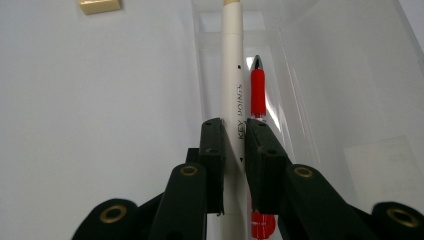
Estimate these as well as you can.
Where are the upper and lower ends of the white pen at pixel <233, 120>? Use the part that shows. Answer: <231, 0> and <235, 239>
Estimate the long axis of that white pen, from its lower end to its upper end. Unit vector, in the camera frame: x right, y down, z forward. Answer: (0.00, -0.98, 0.21)
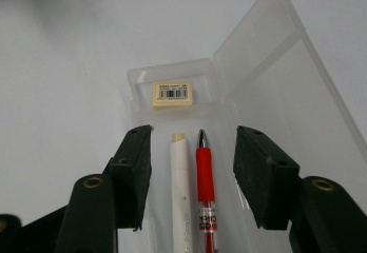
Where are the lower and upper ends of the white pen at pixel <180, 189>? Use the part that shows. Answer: <183, 252> and <178, 133>
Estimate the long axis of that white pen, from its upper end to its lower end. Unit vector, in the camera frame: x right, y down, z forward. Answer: (0.05, 0.94, -0.34)
